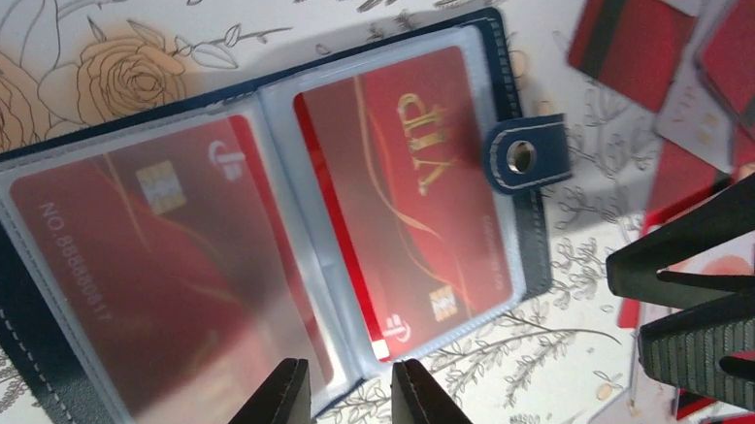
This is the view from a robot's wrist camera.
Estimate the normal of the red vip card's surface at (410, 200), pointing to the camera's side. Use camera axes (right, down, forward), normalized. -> (0.40, 0.15, -0.91)
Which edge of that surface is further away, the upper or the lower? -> lower
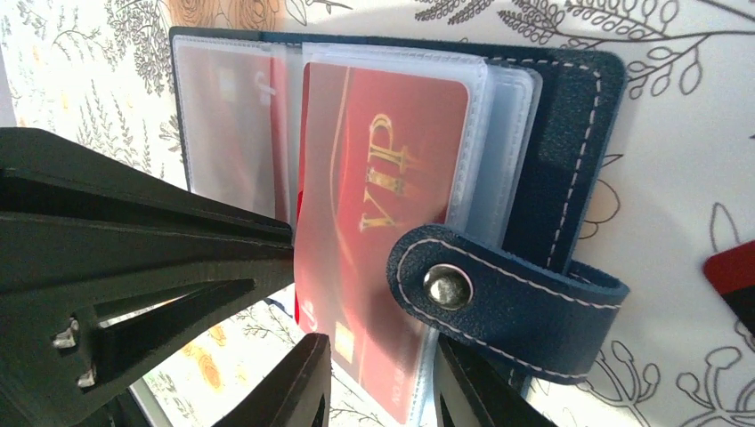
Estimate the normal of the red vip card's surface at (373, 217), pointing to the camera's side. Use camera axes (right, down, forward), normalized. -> (-0.68, 0.20, -0.71)
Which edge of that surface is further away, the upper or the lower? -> lower
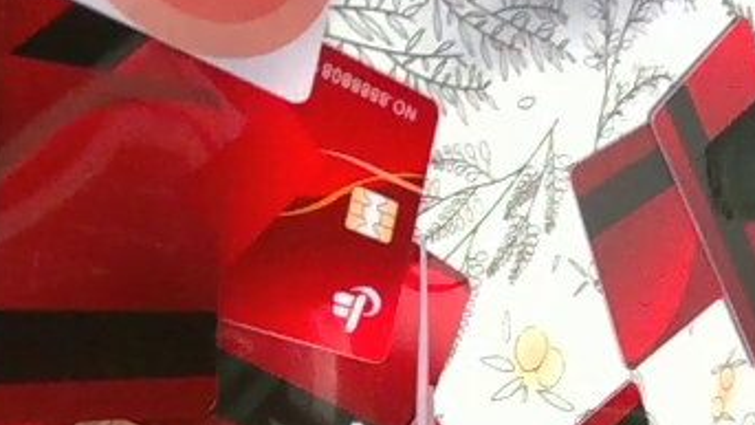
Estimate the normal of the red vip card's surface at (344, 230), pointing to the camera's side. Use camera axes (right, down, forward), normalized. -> (0.61, -0.05, -0.79)
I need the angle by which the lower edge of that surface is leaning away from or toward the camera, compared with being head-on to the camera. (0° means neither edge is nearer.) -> toward by 2 degrees
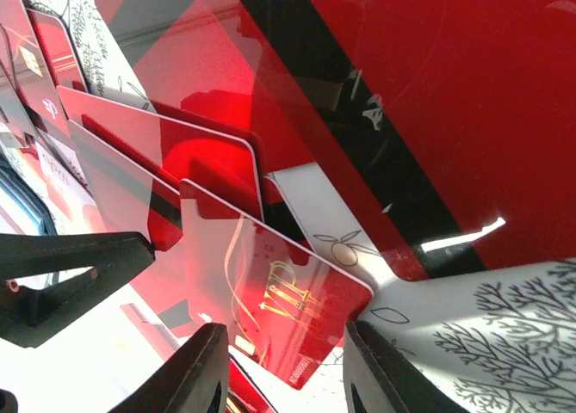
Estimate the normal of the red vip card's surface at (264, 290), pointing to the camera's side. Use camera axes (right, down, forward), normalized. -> (-0.60, 0.53, -0.60)
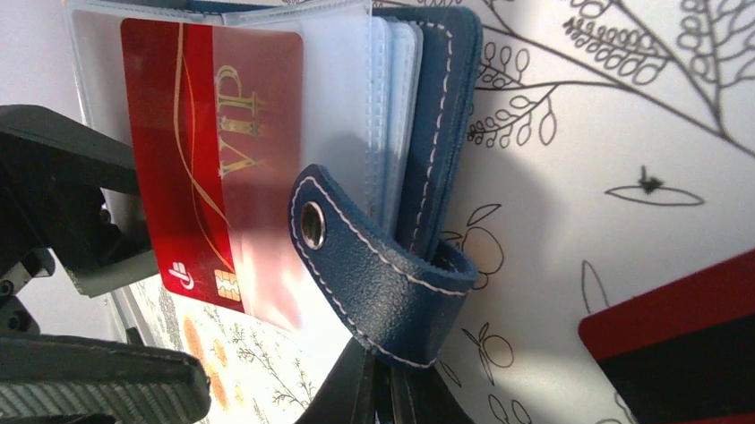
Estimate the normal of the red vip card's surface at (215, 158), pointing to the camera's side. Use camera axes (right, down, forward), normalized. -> (-0.37, 0.36, -0.85)
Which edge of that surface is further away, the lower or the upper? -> lower
